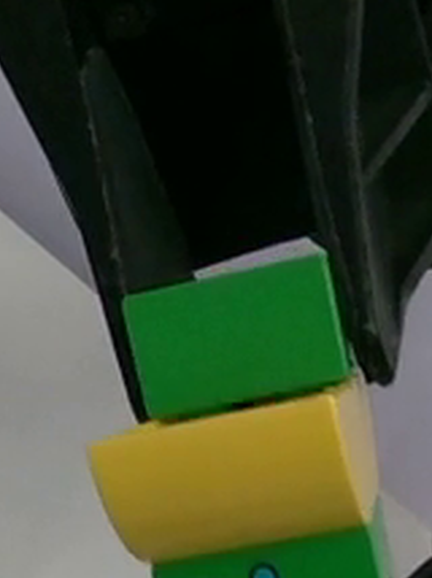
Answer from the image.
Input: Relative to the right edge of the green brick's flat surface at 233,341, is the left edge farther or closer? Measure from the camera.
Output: farther
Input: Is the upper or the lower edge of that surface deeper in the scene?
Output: upper
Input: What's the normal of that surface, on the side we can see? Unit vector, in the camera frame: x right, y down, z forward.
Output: (-0.24, -0.28, -0.93)
